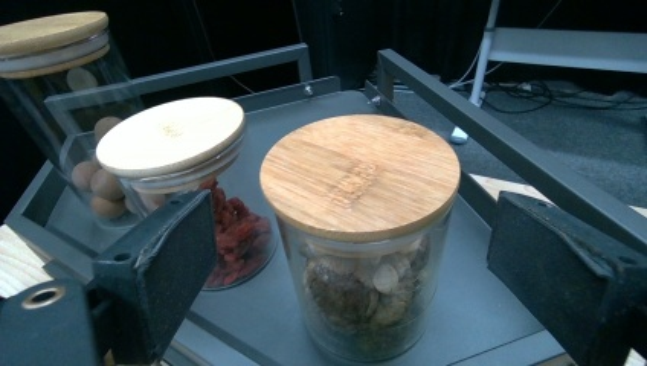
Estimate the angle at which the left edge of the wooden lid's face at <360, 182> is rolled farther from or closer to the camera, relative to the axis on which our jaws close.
6° farther
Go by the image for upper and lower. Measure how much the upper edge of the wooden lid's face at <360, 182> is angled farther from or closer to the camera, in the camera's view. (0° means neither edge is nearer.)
51° farther
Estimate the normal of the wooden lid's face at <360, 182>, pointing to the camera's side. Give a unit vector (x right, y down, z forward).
[-0.10, -0.77, -0.63]
